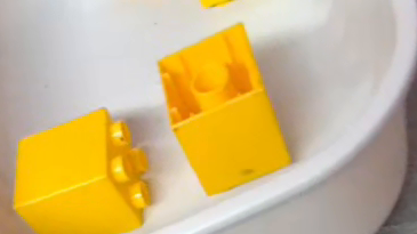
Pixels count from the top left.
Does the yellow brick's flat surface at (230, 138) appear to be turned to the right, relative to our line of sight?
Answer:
yes
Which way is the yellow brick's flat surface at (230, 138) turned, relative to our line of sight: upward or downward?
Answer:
down
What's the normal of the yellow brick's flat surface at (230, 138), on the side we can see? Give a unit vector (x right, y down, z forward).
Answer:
[0.18, 0.70, -0.69]
